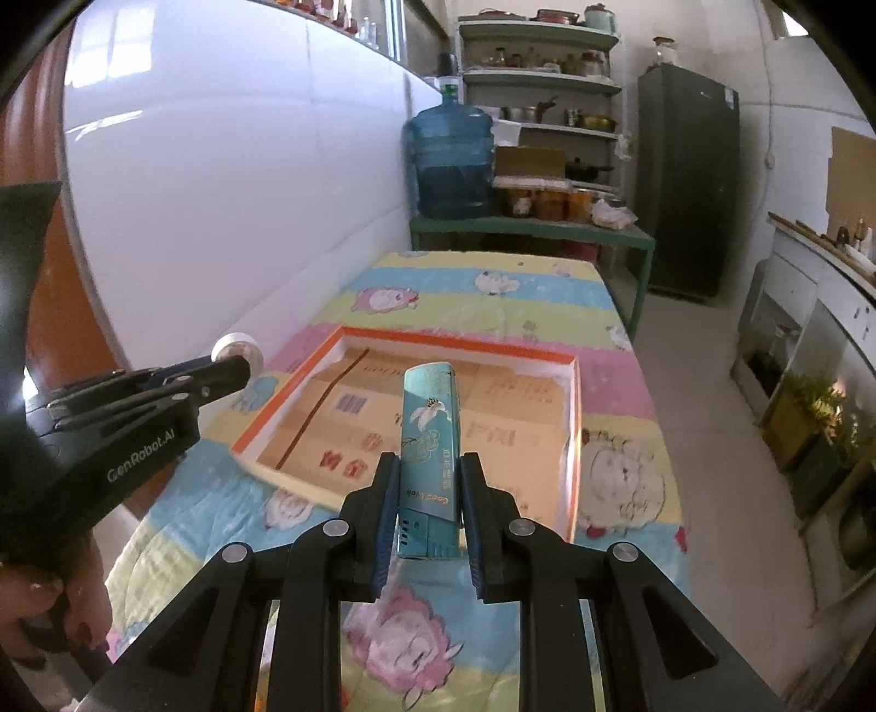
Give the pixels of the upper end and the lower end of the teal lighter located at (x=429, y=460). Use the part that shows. (x=429, y=362) and (x=429, y=558)
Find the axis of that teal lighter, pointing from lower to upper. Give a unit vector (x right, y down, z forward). (-0.01, -0.78, 0.62)
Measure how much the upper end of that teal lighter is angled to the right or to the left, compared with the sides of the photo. 0°.
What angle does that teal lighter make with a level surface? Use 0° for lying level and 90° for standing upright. 17°.
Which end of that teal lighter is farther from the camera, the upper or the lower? Upper.
